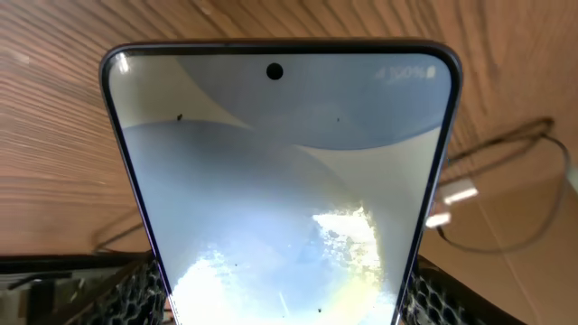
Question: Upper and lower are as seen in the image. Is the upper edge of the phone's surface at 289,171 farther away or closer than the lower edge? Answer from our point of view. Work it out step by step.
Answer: Normal (right, down, forward): (-0.04, 0.47, -0.88)
Result: Closer

